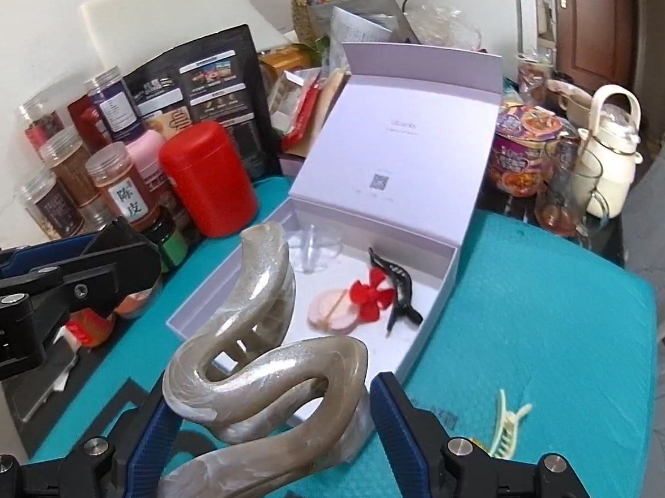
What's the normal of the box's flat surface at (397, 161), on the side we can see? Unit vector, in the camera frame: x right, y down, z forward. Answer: [-0.35, -0.36, -0.87]
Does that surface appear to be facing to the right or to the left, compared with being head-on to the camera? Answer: To the left.
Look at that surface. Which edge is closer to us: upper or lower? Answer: The lower edge.
